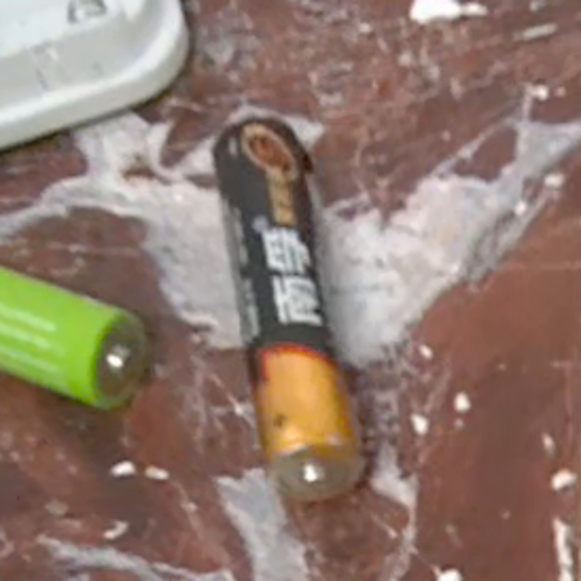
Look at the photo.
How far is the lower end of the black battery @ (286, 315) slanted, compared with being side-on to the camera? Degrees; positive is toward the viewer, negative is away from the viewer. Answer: 39
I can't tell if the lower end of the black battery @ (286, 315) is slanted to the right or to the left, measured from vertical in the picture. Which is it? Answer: Right
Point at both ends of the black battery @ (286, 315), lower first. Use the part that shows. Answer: (319, 501) and (250, 117)
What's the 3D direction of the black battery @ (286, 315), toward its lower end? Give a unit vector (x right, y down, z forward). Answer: (0.13, 0.76, -0.63)
